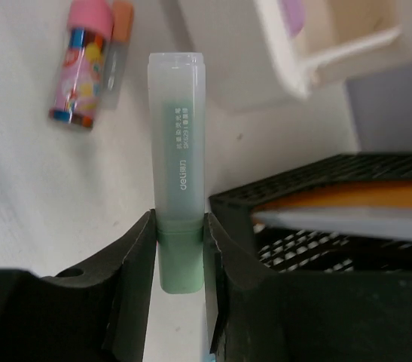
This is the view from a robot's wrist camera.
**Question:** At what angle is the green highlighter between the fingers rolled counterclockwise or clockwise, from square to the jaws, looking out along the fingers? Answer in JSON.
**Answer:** {"direction": "CCW", "degrees": 1}

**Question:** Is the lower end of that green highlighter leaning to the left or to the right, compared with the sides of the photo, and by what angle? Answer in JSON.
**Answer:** {"direction": "right", "degrees": 1}

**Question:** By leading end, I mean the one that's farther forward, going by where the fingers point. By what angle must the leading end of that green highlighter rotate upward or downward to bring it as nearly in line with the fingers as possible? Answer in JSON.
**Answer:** {"turn": "down", "degrees": 59}

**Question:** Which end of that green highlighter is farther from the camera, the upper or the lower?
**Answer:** The lower end.

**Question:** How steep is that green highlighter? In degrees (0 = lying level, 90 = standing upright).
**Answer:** 13 degrees.

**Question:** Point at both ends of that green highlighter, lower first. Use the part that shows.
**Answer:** (181, 293) and (176, 53)

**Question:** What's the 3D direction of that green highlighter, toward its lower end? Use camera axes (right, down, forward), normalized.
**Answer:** (-0.01, 0.95, 0.32)

